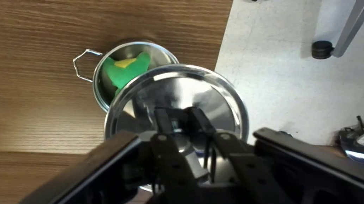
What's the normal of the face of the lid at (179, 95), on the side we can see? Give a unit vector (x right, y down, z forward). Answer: x=0.14, y=0.31, z=-0.94
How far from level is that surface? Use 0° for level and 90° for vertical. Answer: 14°
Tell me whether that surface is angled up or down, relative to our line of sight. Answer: Down
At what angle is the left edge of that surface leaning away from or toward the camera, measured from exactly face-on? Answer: Toward the camera by 8°
